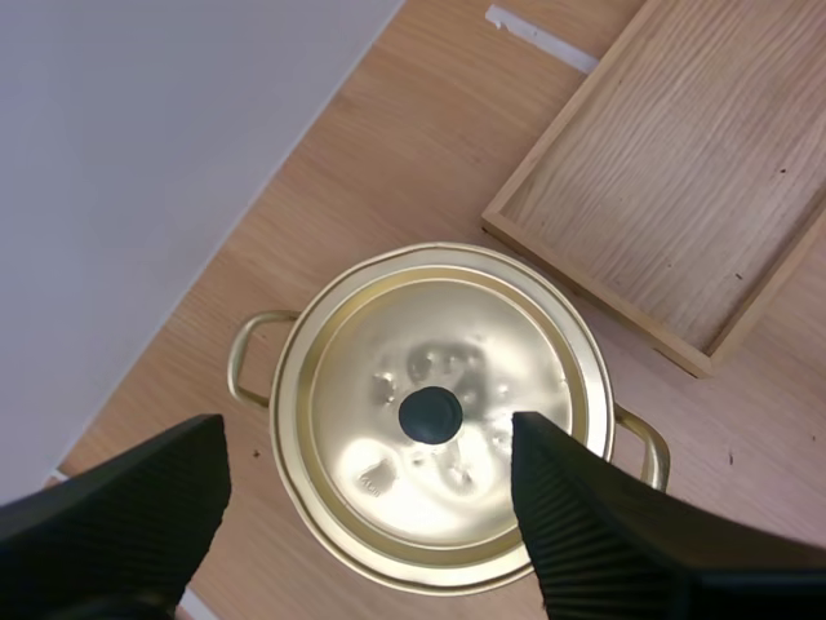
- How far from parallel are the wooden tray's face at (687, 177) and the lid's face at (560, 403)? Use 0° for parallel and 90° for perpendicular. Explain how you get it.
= Normal (right, down, forward): x=-0.19, y=-0.12, z=-0.97
Other normal: x=-0.20, y=-0.12, z=-0.97
Result: 0 degrees
